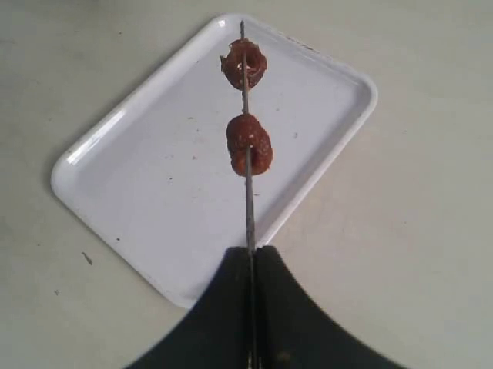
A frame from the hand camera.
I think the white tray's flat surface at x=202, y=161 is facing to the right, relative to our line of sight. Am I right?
No.
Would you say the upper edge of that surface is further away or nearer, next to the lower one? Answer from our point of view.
Further away.
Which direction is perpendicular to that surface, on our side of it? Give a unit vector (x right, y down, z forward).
x=-0.09, y=-0.41, z=-0.91
